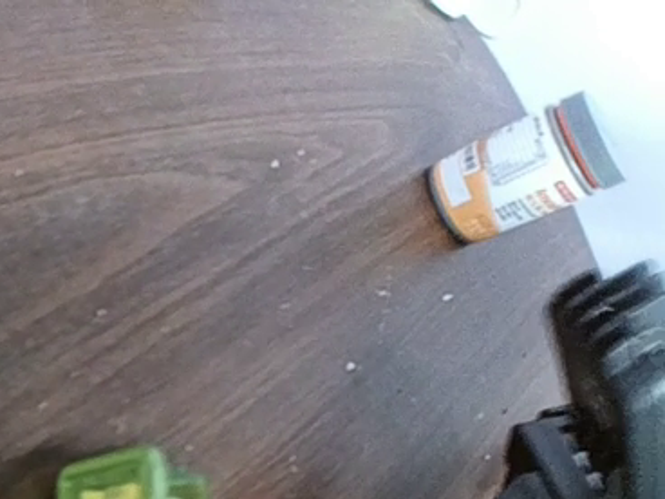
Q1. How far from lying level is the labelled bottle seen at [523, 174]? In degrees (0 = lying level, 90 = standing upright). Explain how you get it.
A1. Ends: left [438, 212]; right [610, 137]
Axis, right to left (right, down, forward): [-0.73, 0.37, 0.57]
Up: [0.72, -0.39, -0.57]
Result: 89 degrees

